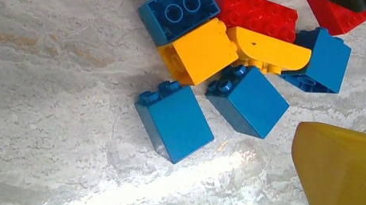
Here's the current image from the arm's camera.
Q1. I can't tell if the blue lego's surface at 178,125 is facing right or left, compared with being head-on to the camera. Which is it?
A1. right

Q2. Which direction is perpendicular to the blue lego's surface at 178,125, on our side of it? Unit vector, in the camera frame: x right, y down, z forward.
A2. [0.36, 0.05, -0.93]

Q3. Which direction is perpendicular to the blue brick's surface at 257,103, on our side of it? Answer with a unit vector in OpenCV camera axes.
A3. [0.38, 0.06, -0.92]

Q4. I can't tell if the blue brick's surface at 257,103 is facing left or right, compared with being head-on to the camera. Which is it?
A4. right

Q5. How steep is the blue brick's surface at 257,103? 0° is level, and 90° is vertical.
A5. 1°

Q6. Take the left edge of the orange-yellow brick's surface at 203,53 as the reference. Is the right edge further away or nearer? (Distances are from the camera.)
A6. further away

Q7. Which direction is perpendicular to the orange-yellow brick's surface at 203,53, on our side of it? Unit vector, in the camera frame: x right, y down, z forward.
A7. [0.39, 0.03, -0.92]

